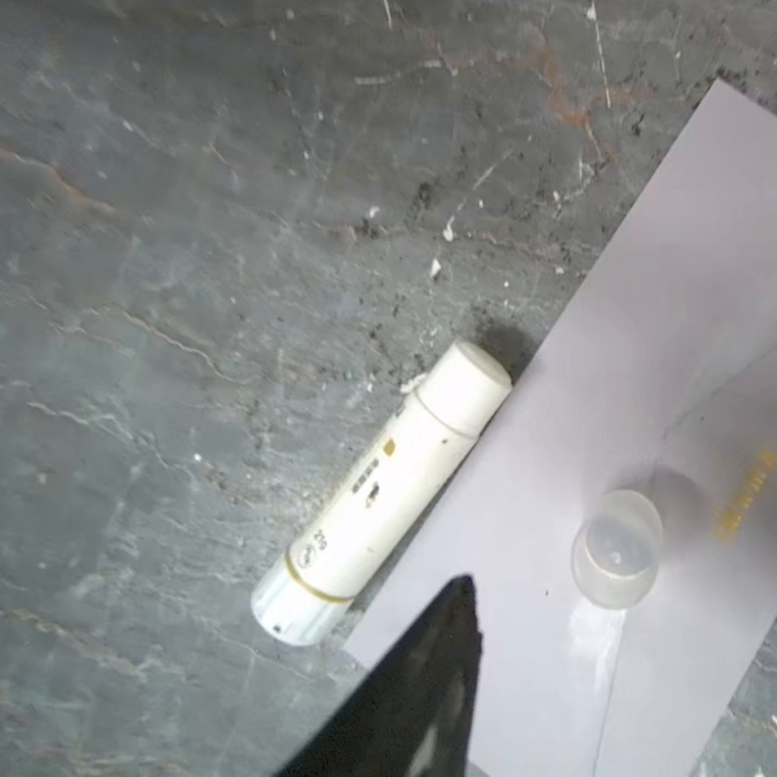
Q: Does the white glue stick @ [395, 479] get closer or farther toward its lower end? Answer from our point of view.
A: Farther
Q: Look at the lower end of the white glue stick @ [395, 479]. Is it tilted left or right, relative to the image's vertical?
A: Left
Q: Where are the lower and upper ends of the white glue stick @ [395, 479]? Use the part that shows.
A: [275, 637] and [490, 355]
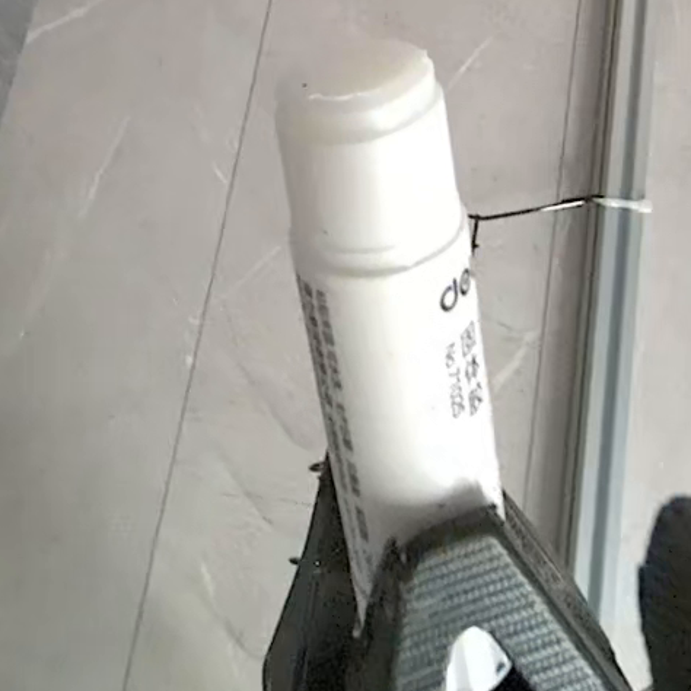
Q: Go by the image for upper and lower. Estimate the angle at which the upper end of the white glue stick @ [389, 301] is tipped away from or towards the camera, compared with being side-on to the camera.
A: Towards by 35°
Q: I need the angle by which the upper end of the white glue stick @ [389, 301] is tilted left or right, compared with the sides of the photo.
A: Left by 8°
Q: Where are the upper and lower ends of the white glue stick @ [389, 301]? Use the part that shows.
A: [353, 44] and [432, 598]
